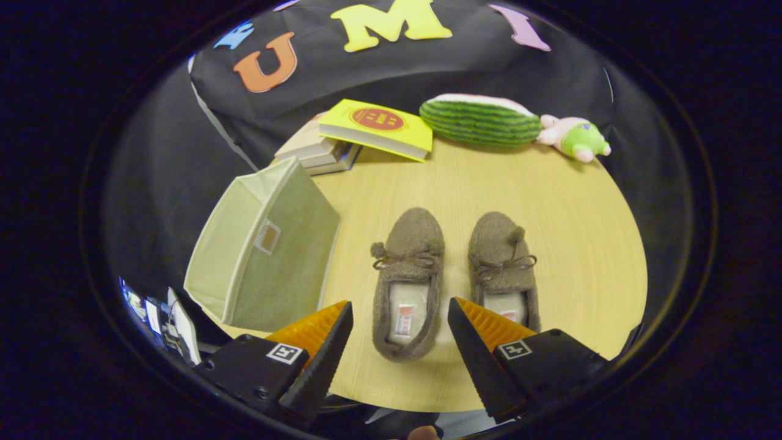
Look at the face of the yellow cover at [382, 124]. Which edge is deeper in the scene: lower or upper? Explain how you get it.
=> Normal (right, down, forward): x=0.26, y=-0.46, z=-0.85
Result: upper
